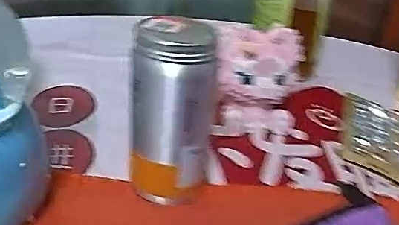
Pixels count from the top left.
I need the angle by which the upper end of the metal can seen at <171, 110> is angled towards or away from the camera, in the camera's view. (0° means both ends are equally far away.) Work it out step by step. Ends: upper <171, 16>; lower <167, 204>
Axis, lower to upper (right, down, forward): [0.07, -0.90, -0.42]
Result: Towards by 26°
